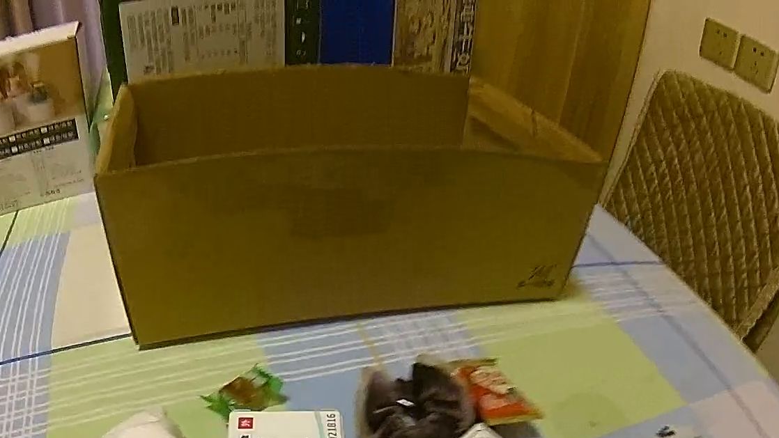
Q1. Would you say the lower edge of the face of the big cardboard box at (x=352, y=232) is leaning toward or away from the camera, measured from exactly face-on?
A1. away from the camera

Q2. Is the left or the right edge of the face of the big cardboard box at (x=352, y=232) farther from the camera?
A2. the right edge

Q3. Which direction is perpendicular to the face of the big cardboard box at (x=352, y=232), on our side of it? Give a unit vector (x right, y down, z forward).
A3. x=0.34, y=0.51, z=-0.79

